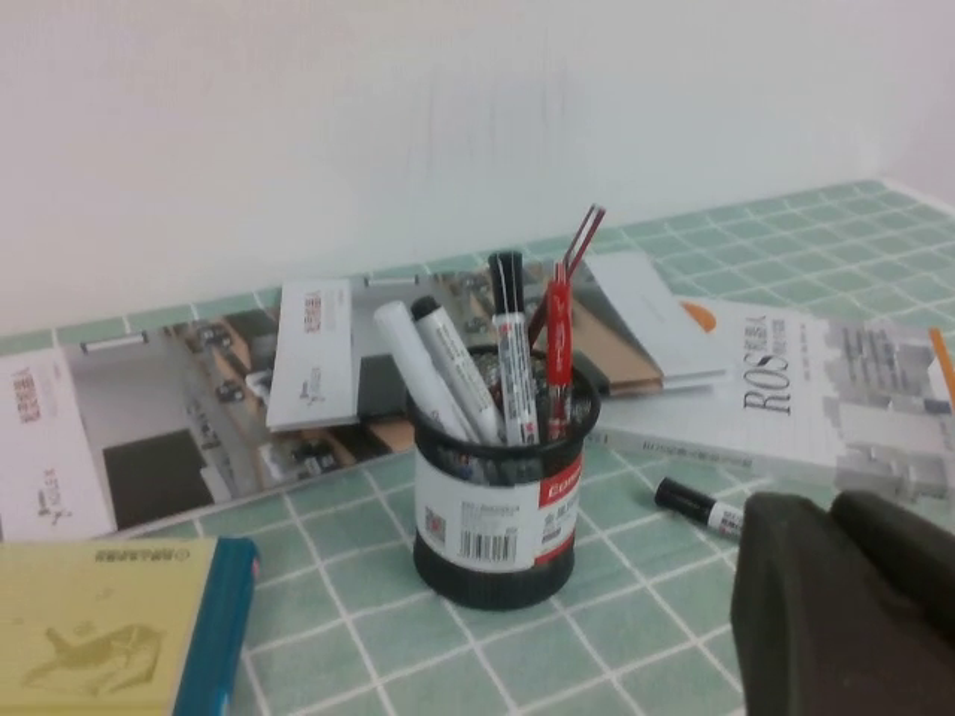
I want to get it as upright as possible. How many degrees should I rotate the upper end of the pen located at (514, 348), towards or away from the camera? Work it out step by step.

Ends: upper (504, 252); lower (523, 444)
Axis, lower to upper (right, down, forward): (-0.09, -0.99, 0.10)
Up: (0.01, -0.87, -0.49)
Result: Turn it 35 degrees towards the camera.

